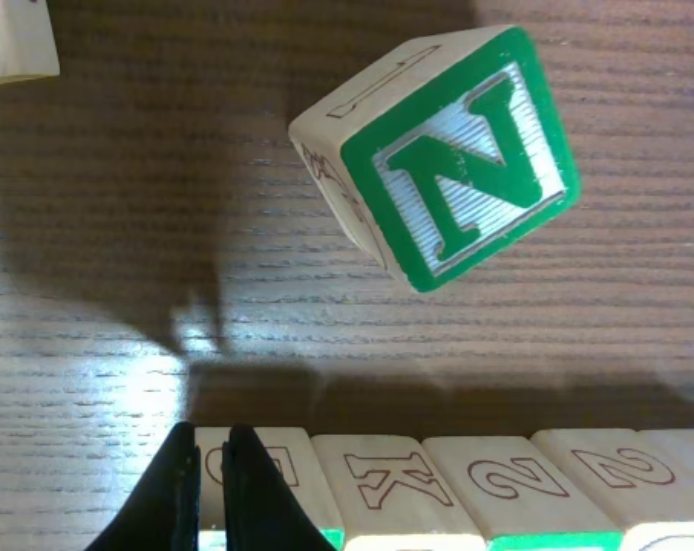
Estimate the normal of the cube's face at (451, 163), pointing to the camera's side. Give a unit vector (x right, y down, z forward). [0.31, 0.35, -0.88]
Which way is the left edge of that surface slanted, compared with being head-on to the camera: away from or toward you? toward me
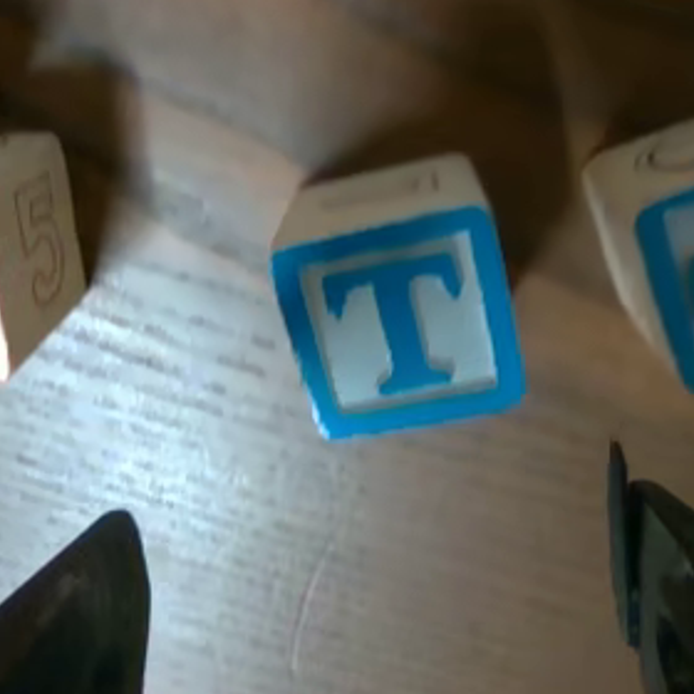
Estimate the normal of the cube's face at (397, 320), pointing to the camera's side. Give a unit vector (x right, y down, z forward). [-0.06, 0.43, -0.90]
